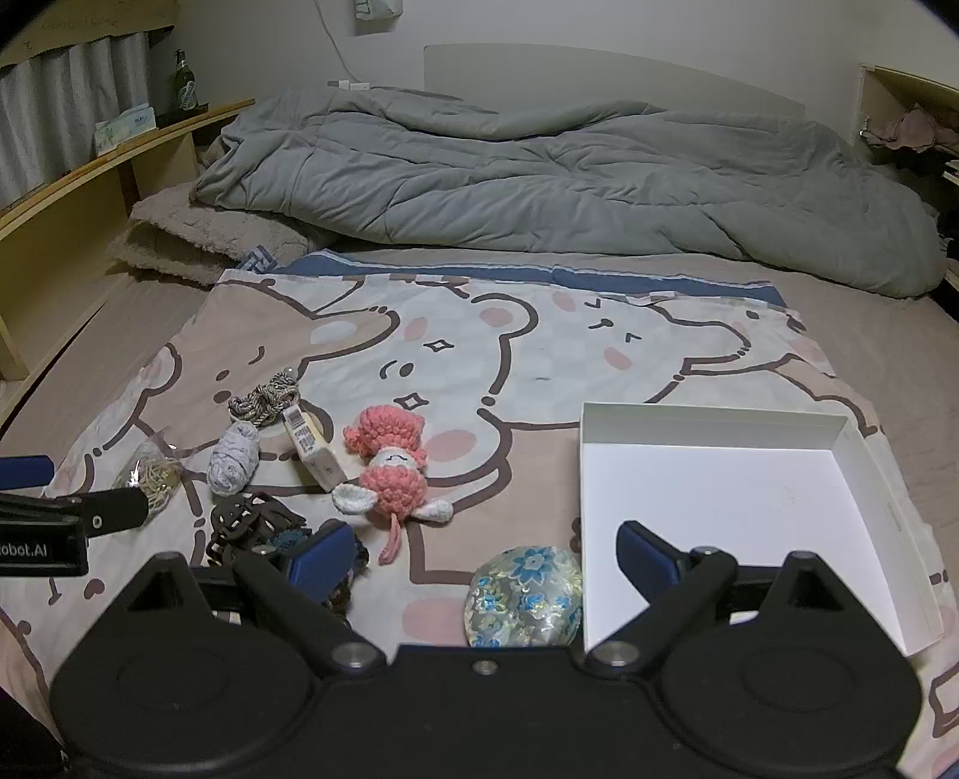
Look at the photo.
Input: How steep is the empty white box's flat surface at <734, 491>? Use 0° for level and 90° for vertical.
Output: 1 degree.
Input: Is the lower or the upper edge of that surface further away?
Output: Upper.
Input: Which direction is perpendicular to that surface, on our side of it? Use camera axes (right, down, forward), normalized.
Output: (-0.04, -0.77, -0.64)
